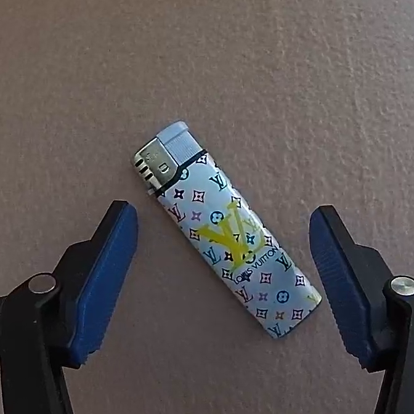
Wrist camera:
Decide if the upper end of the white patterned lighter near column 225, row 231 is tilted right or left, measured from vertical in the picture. Left.
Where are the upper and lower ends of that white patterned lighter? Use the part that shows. column 154, row 135 and column 301, row 324
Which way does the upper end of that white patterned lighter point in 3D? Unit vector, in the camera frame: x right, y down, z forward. x=-0.60, y=-0.80, z=-0.04
